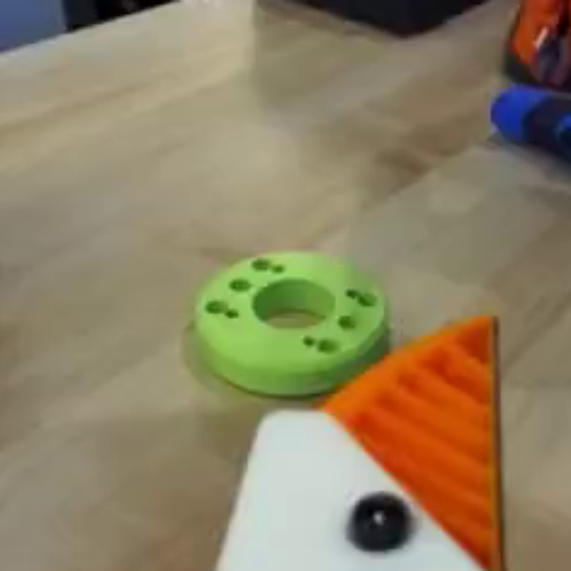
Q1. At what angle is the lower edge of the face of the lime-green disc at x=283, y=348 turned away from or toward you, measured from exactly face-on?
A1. 48 degrees toward

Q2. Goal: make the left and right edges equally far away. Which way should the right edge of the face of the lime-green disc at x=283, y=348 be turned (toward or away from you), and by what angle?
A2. turn it 2 degrees away from me

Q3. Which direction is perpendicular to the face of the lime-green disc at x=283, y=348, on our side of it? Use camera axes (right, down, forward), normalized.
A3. (-0.02, -0.79, -0.61)

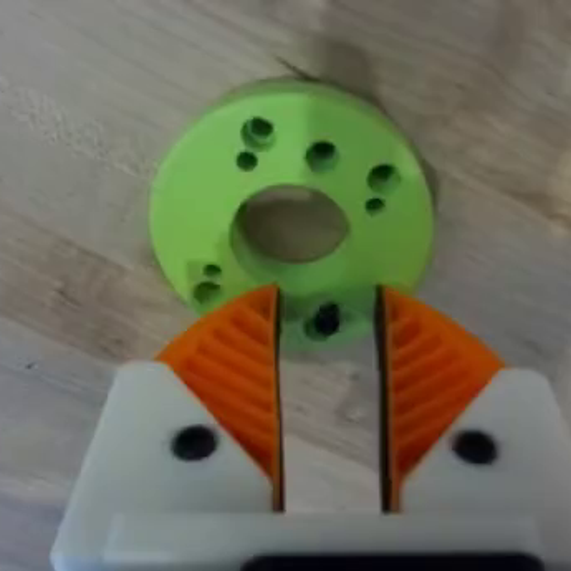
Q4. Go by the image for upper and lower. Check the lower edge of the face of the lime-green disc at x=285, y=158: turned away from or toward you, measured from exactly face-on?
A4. away

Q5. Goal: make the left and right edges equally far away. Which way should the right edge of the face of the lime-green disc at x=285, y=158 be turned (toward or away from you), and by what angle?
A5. turn it 4 degrees away from me

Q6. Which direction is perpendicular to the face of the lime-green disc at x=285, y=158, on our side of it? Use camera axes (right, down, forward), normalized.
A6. (-0.07, 0.52, -0.85)

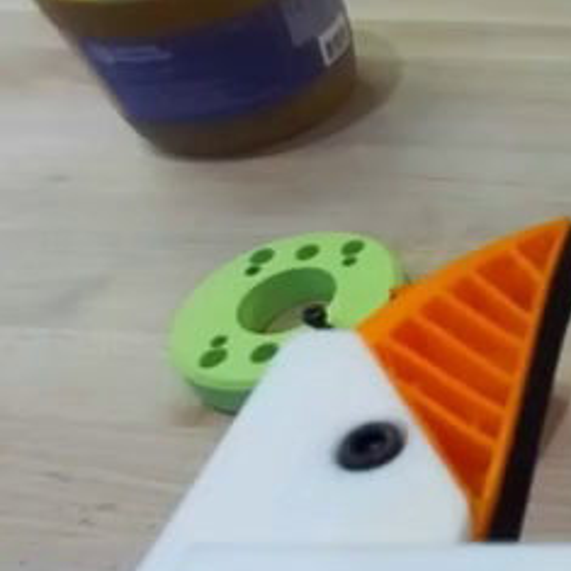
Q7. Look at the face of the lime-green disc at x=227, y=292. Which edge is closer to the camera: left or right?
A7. right

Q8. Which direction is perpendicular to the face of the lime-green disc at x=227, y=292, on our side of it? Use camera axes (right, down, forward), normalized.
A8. (-0.35, -0.71, -0.61)

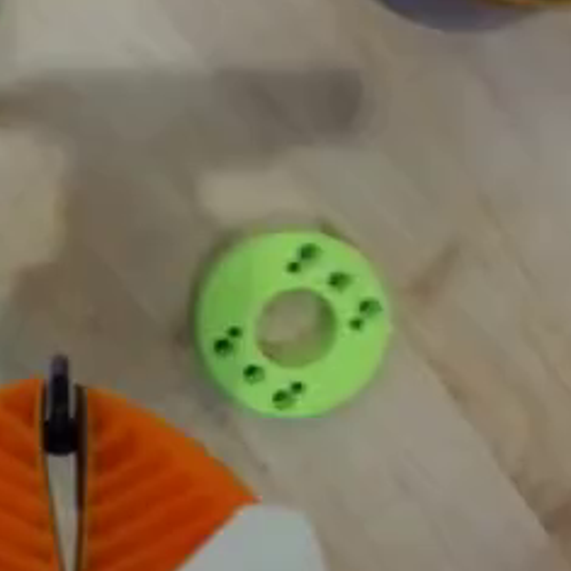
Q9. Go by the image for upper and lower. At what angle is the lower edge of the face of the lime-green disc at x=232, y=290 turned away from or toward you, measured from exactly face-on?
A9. 10 degrees away

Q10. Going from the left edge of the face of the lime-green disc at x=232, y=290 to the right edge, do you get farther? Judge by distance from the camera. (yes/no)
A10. yes

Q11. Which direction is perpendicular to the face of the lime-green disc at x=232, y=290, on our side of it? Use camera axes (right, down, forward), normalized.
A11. (0.25, 0.16, -0.95)

